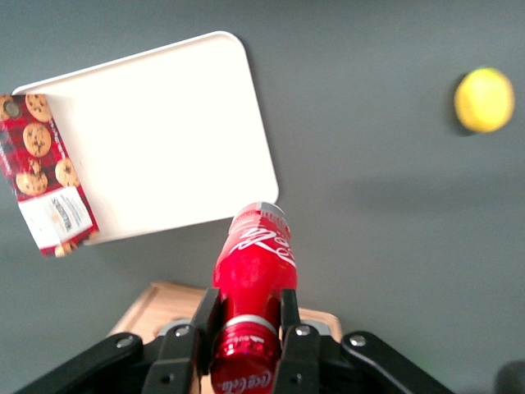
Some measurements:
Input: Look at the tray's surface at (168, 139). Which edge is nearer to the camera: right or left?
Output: The right edge
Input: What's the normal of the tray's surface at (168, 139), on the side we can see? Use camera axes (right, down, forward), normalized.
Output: x=-0.07, y=0.30, z=-0.95
